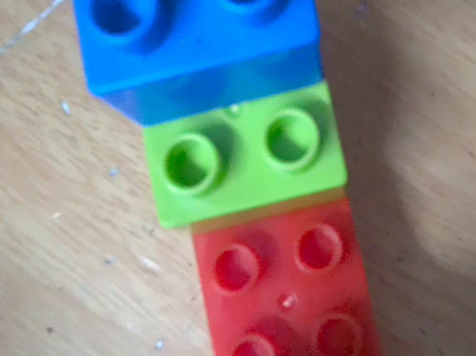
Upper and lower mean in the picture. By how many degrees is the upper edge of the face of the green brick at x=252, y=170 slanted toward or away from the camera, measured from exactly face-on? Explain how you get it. Normal (right, down, forward): x=-0.17, y=-0.08, z=-0.98
Result: 5° away from the camera.
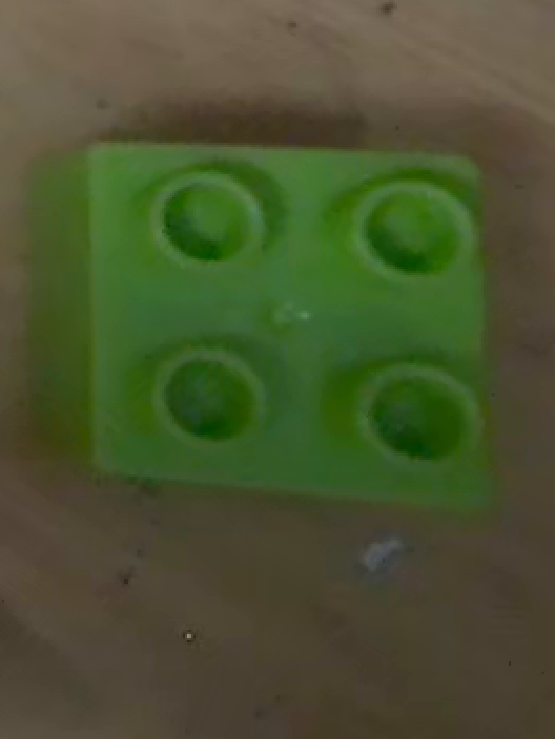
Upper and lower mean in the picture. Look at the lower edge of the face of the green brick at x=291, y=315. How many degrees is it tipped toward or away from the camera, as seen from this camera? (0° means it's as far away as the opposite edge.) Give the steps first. Normal (right, down, forward): x=0.36, y=-0.02, z=-0.93
Result: 3° toward the camera.
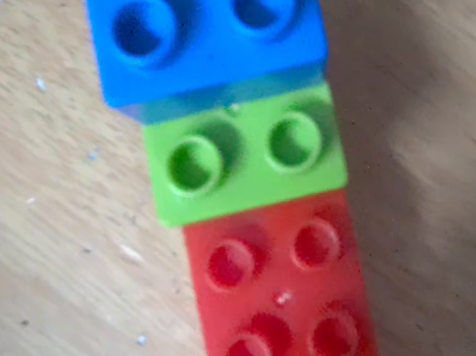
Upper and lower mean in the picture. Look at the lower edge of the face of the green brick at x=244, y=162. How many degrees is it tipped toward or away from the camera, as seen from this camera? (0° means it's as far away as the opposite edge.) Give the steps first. Normal (right, down, forward): x=0.01, y=0.07, z=-1.00
Result: 3° away from the camera.
